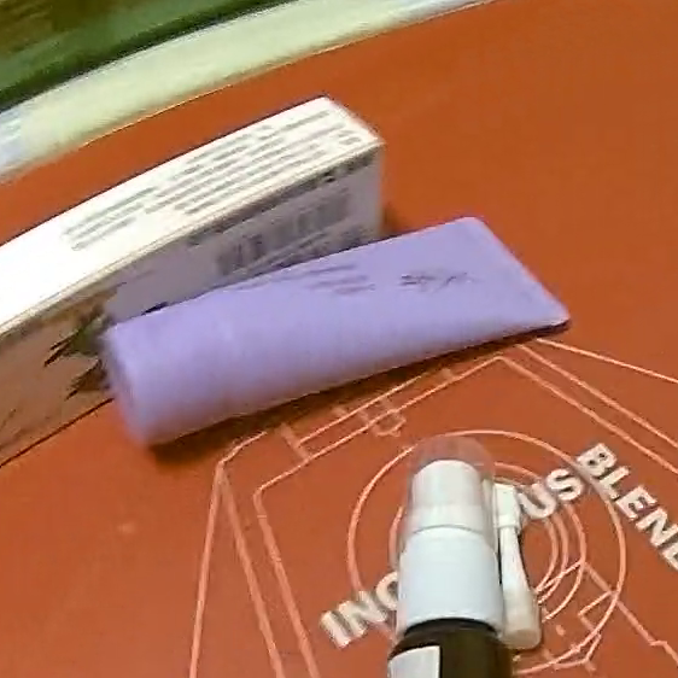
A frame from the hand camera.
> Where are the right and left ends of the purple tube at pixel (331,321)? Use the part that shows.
(553,258) and (112,395)
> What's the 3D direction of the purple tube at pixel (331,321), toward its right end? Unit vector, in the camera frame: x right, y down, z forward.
x=0.85, y=-0.27, z=0.46
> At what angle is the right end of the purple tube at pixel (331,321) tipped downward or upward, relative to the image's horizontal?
upward by 17°
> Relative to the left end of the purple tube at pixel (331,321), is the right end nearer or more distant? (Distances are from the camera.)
more distant
